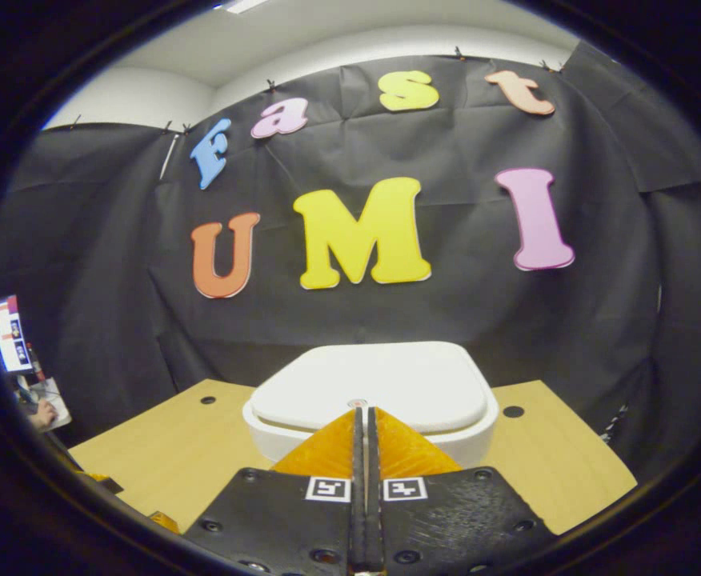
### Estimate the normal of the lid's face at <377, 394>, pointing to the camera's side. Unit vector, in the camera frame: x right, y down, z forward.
x=-0.08, y=-0.99, z=-0.07

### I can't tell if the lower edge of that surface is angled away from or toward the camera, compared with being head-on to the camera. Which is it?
Toward

